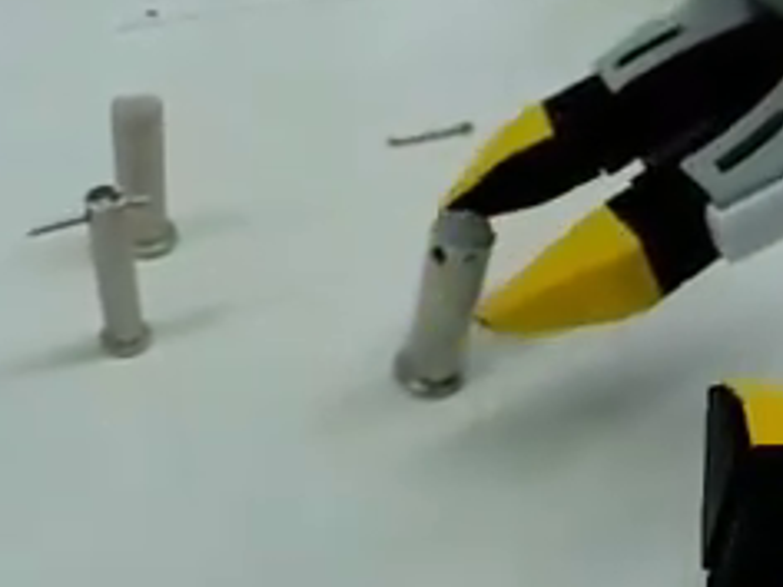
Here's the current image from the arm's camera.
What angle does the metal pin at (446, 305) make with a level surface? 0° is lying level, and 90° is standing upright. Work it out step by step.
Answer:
Ends: upper (467, 212); lower (422, 396)
Axis, lower to upper (right, down, forward): x=0.13, y=-0.76, z=-0.64
Up: x=0.12, y=-0.73, z=-0.67
Result: 87 degrees.
